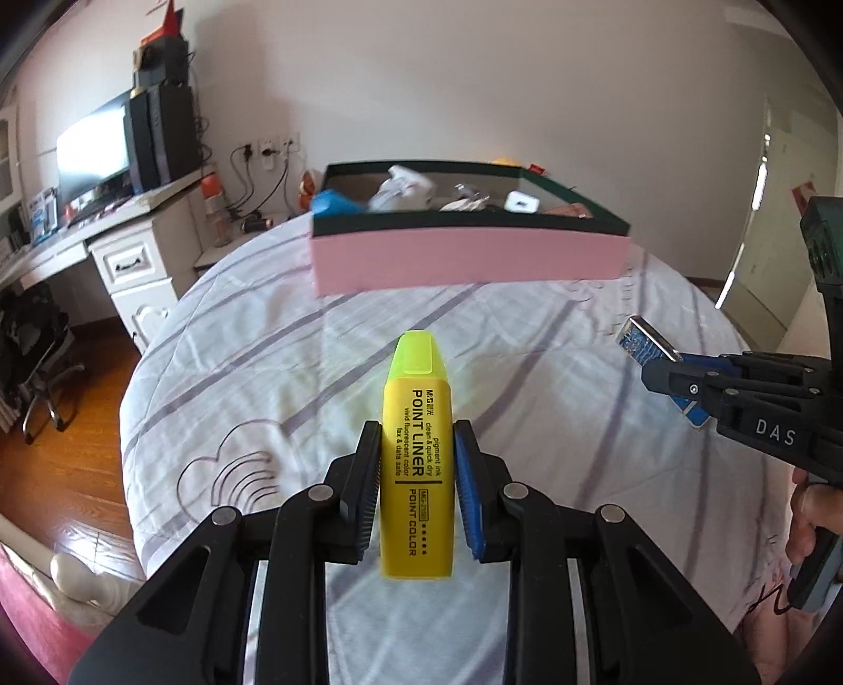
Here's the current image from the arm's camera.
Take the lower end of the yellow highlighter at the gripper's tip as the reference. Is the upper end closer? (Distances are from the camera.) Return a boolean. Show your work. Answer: Ends: upper x=416, y=330; lower x=419, y=579
Axis, lower to upper (right, down, forward): [-0.02, -0.81, 0.58]
Result: false
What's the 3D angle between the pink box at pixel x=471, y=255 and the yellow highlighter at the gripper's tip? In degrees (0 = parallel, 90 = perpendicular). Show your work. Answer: Ends: right x=630, y=257; left x=311, y=269
Axis, left to right (right, down, forward): [0.98, -0.11, 0.17]
Other ends: upper x=416, y=330; lower x=419, y=579
Other axis, lower to upper: [-0.02, -0.81, 0.58]
Result: 80 degrees
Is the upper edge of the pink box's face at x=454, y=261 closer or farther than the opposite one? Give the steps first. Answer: Normal (right, down, forward): [0.20, 0.61, -0.77]
Result: closer
